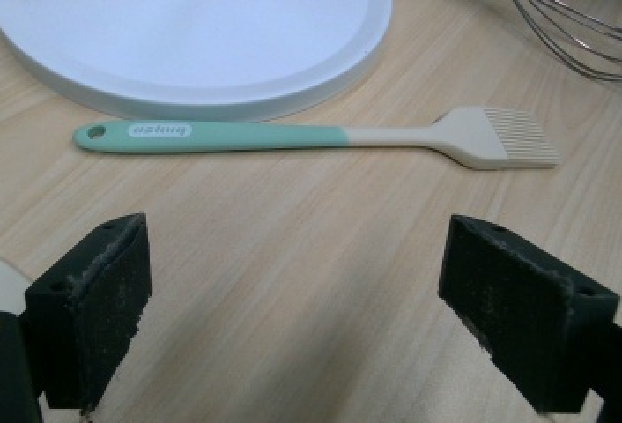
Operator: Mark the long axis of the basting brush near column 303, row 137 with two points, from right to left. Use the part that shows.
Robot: column 563, row 136 and column 73, row 138
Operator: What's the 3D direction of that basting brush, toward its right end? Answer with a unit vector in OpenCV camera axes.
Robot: (0.97, -0.03, 0.24)
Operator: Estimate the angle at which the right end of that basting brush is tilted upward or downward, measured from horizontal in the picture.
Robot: 0 degrees.
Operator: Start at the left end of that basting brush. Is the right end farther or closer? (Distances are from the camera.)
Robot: Farther.
